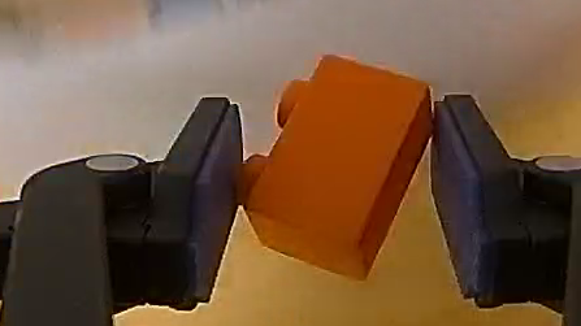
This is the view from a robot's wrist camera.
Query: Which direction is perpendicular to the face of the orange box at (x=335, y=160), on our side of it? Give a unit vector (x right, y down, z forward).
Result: [-0.11, -0.40, -0.91]
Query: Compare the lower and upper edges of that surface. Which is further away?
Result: the upper edge
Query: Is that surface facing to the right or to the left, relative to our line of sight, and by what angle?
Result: 4 deg to the left
